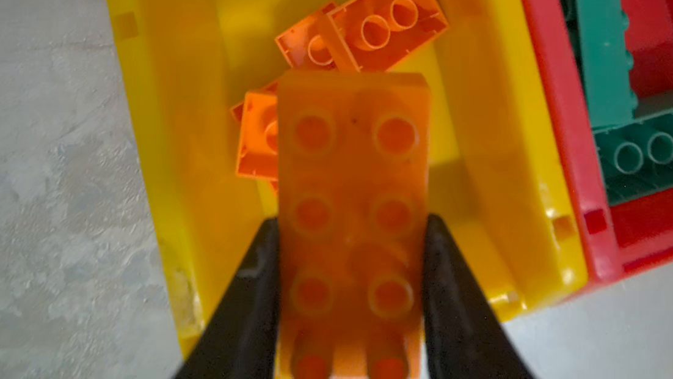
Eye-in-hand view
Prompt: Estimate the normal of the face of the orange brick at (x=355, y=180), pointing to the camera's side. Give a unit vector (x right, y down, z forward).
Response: (-0.03, 0.43, -0.90)

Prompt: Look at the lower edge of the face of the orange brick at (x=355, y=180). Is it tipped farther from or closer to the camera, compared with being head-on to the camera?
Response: farther from the camera

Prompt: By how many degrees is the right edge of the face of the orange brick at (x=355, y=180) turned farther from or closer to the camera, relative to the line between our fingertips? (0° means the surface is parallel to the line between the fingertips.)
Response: 1 deg closer to the camera

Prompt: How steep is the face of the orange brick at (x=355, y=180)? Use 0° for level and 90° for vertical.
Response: 5 deg

